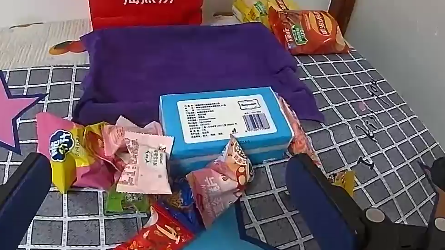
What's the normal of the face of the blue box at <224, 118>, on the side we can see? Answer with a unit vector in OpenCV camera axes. [0.17, -0.60, -0.78]
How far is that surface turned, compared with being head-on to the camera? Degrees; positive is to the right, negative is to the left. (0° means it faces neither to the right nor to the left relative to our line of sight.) 13
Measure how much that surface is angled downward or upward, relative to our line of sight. Up by 39°
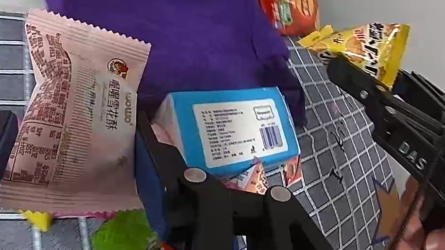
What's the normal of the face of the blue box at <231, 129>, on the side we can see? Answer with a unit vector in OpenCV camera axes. [0.53, -0.39, -0.75]
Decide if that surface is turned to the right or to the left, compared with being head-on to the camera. Right
